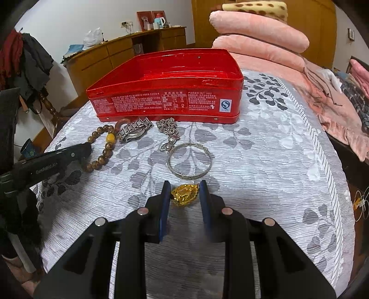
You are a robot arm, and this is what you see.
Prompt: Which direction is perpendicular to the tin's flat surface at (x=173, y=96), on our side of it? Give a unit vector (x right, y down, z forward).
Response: x=-0.16, y=0.75, z=-0.64

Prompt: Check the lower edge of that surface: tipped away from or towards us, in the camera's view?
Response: away

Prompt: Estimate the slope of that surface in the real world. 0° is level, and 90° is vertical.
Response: 89 degrees

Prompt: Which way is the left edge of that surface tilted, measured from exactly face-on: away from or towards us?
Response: away

